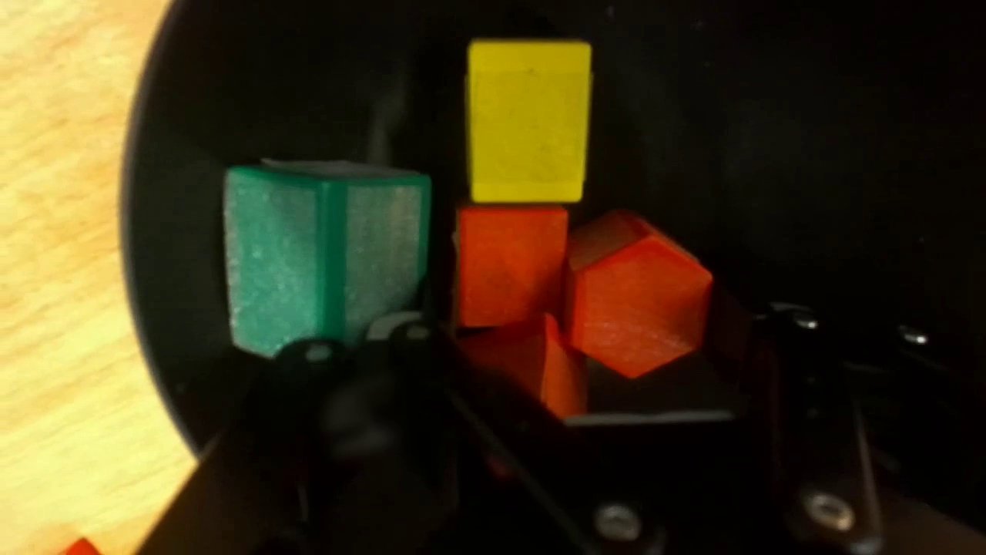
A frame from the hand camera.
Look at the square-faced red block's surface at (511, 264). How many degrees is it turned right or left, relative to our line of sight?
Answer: right by 7°
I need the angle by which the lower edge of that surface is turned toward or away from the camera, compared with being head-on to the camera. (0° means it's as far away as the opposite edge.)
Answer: away by 18°
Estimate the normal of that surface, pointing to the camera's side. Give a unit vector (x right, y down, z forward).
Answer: (0.08, 0.33, -0.94)
